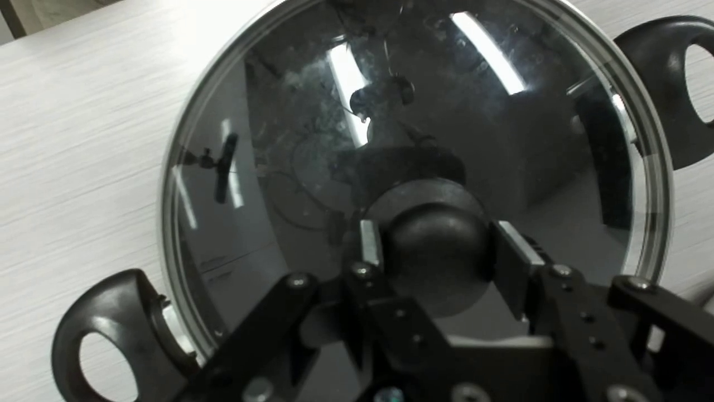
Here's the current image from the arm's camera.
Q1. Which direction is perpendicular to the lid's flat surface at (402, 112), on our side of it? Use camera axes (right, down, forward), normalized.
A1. [0.01, 0.14, -0.99]

